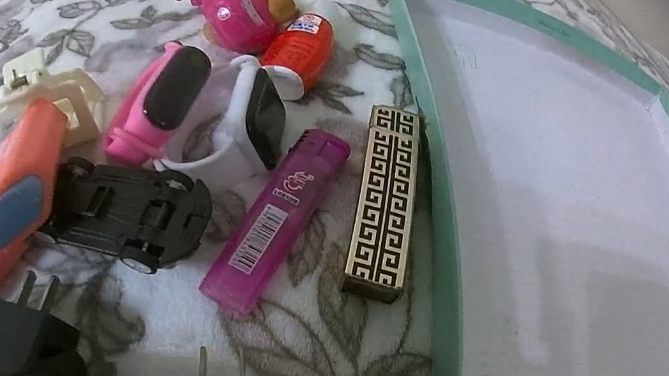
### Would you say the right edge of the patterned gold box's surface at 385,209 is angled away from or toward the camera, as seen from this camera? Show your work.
Normal (right, down, forward): [0.09, -0.54, -0.84]
Result: away from the camera

